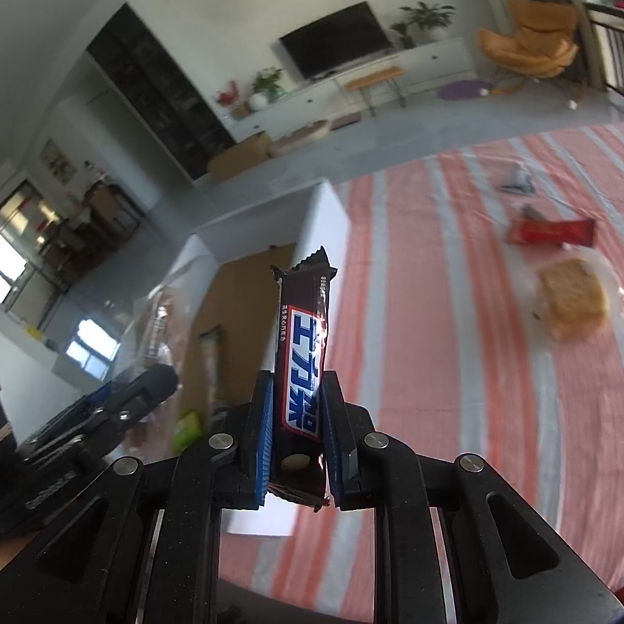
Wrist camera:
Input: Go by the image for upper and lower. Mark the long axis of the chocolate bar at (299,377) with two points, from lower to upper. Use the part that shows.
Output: (293,506) and (304,247)
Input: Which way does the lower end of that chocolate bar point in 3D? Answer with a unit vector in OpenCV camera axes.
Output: [-0.02, 0.92, -0.40]
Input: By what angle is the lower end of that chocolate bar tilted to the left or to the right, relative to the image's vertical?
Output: To the left by 2 deg.
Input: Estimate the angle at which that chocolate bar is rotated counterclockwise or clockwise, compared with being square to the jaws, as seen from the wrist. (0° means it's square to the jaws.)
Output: Clockwise by 3 deg.
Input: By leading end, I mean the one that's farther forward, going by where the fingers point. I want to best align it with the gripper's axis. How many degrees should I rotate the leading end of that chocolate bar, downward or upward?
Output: Turn it downward by 50 deg.
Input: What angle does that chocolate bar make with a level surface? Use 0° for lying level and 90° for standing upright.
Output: 15 deg.
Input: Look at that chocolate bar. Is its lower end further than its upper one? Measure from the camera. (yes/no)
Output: No.
